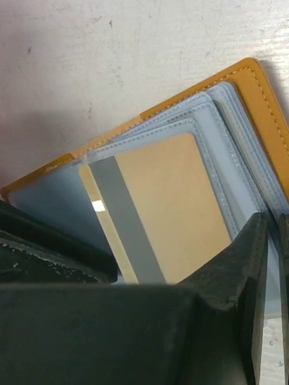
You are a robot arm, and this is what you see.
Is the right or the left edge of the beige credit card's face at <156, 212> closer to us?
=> The right edge
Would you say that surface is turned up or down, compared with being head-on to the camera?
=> Down
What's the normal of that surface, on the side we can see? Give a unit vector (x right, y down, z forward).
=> x=-0.49, y=0.29, z=-0.82
